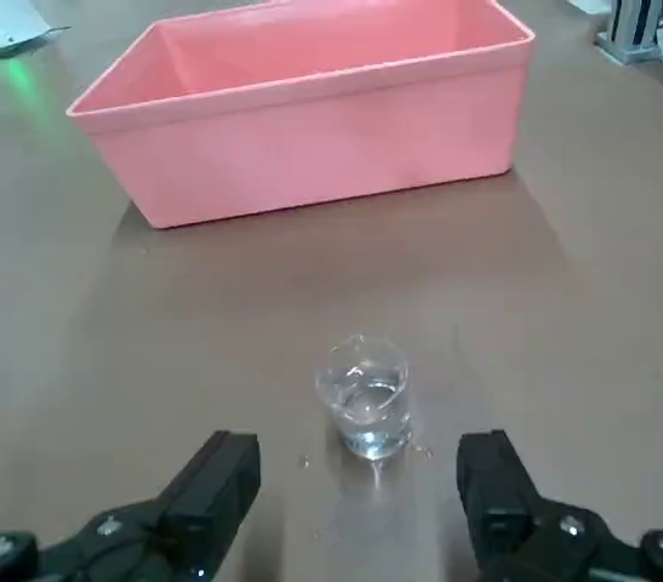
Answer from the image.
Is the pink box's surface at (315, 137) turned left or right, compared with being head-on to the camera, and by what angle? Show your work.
Normal (right, down, forward): x=0.04, y=0.74, z=-0.67
Result: 1 degree right
